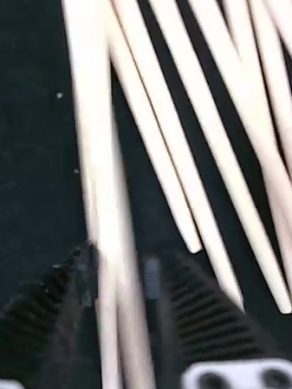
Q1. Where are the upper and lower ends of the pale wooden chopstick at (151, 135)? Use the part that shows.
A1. (103, 8) and (195, 252)

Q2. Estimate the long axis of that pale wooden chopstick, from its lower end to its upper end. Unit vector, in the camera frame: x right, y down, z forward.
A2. [-0.35, -0.86, -0.36]

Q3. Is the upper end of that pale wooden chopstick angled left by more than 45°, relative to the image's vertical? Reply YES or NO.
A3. NO

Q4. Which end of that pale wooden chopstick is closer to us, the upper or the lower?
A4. The upper end.

